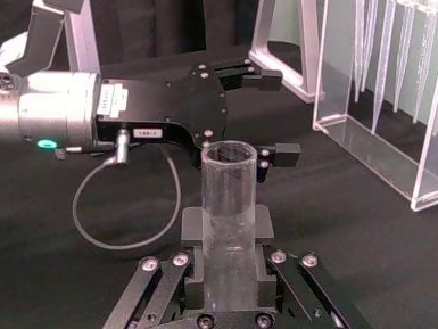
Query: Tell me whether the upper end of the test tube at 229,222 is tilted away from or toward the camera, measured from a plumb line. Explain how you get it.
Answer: Ends: upper 229,141; lower 230,311
Axis, lower to upper (right, down, forward): (0.00, -0.97, -0.24)
Up: (-0.01, -0.80, -0.59)
Result: away from the camera
